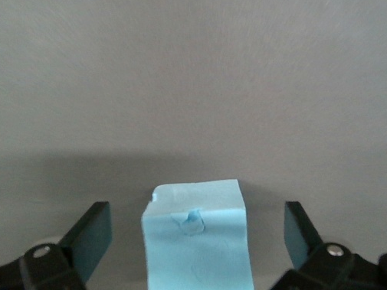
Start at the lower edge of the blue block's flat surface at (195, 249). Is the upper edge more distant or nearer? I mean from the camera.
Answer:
nearer
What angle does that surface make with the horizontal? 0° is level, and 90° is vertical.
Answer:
1 degree
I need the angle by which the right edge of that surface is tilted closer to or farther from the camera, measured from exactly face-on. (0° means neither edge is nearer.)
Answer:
closer to the camera by 2 degrees
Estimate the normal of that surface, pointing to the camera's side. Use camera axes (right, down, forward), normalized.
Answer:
(-0.04, 0.18, -0.98)
